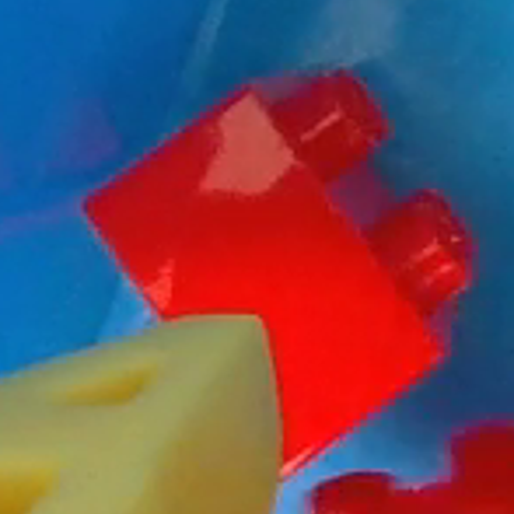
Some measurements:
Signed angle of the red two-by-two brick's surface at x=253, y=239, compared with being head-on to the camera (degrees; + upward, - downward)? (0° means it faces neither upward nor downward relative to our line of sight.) 0
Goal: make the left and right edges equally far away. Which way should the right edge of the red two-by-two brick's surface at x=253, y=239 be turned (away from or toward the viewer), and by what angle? turn it away from the viewer by 15°
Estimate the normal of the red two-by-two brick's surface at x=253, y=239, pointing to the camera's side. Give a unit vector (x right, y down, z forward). x=-0.26, y=0.01, z=-0.96
